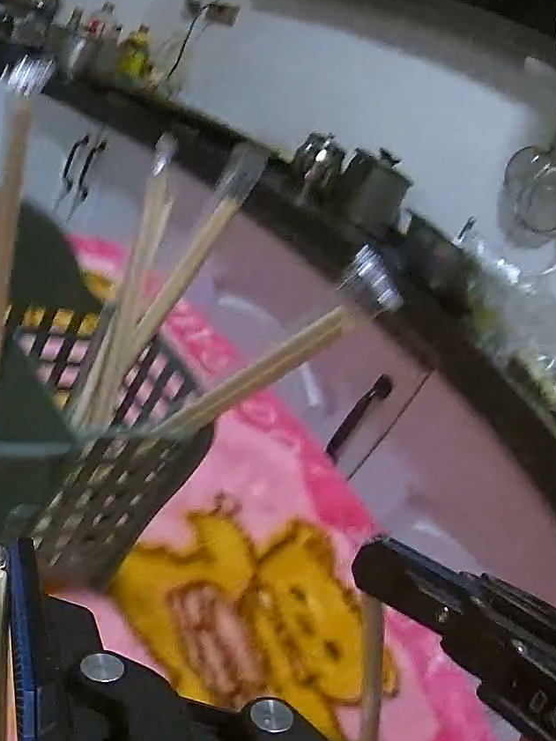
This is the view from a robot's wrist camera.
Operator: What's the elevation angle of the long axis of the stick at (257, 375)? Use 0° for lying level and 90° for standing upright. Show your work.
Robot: Ends: right (354, 309); left (158, 438)
Axis, left to right (right, down, forward): x=0.78, y=-0.49, z=-0.38
Up: x=0.54, y=-0.77, z=-0.33
Result: 68 degrees.
